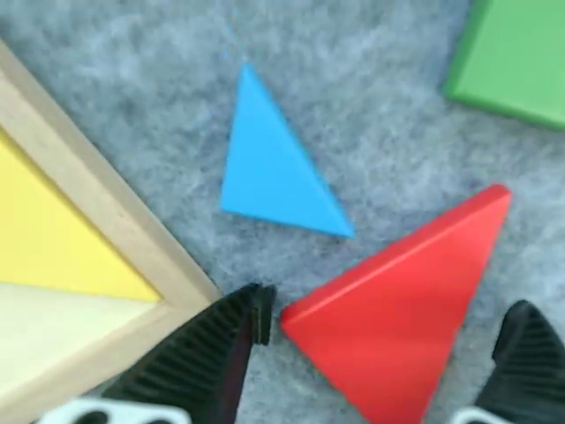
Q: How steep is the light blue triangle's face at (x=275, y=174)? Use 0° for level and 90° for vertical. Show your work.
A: Normal (right, down, forward): [-0.04, 0.39, -0.92]
Up: [-0.05, 0.39, -0.92]
Result: 1°
